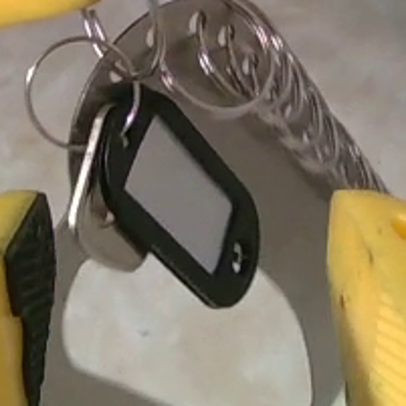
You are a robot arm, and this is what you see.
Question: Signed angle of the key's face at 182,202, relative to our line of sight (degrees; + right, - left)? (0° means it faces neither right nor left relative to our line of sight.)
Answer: 43

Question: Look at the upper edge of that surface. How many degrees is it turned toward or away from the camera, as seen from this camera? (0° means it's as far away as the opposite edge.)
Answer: toward the camera by 8°

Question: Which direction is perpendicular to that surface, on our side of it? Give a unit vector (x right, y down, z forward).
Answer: [0.70, 0.09, -0.71]

